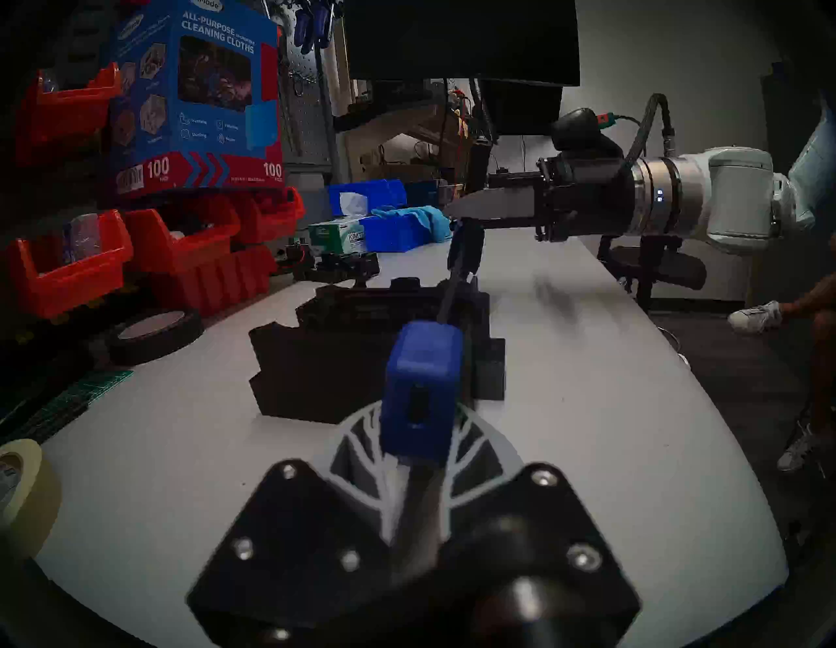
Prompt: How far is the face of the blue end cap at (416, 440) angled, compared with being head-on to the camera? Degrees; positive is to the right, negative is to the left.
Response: -6

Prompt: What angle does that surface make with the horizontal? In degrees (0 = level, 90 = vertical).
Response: 77°

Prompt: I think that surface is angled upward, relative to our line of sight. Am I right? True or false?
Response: False

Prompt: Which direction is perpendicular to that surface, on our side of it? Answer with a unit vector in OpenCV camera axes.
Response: (-0.09, 0.19, -0.98)

